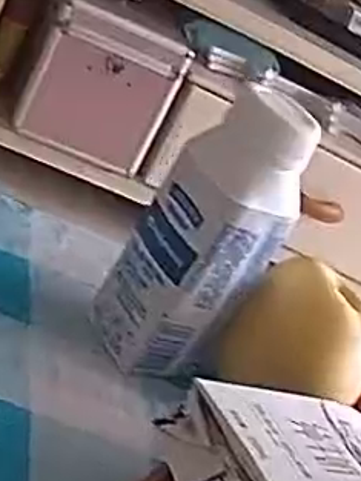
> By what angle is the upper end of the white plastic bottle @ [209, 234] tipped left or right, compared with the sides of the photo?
right by 30°
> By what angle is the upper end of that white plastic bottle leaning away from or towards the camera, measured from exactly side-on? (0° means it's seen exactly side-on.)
towards by 18°
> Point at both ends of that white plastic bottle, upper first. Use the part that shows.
[285, 94] and [126, 370]
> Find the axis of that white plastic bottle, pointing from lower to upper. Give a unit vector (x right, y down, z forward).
x=0.49, y=-0.81, z=-0.32
